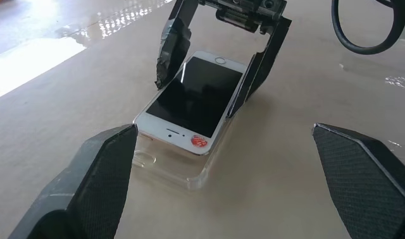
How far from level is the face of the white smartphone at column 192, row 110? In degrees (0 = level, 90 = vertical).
2°
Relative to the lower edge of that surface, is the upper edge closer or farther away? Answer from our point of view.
farther away
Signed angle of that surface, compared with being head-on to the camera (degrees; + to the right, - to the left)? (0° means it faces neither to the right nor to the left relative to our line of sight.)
5
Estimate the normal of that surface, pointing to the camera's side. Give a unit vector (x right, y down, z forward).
[0.09, -0.70, -0.71]
